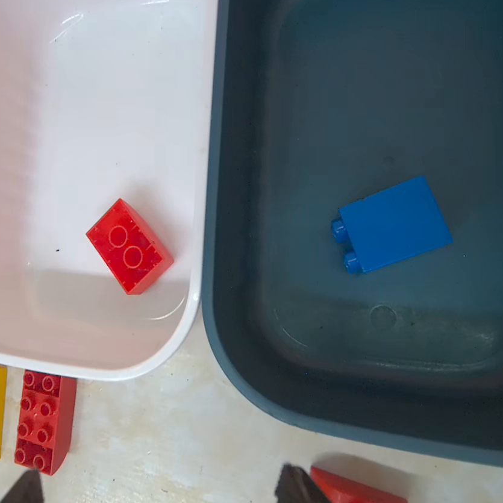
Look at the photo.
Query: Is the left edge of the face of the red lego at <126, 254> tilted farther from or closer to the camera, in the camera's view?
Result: Farther from the camera
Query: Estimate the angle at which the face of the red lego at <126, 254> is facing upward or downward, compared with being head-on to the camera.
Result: Upward by 6 degrees
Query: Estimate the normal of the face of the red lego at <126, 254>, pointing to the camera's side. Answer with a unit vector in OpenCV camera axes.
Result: x=-0.12, y=-0.11, z=-0.99
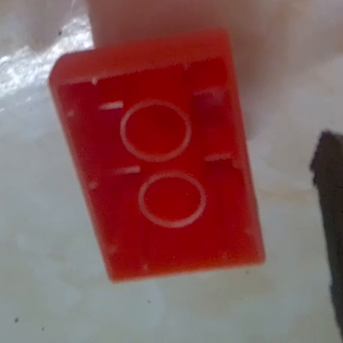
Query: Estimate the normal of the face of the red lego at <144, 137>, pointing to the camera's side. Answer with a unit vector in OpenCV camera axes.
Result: x=0.02, y=0.74, z=-0.67
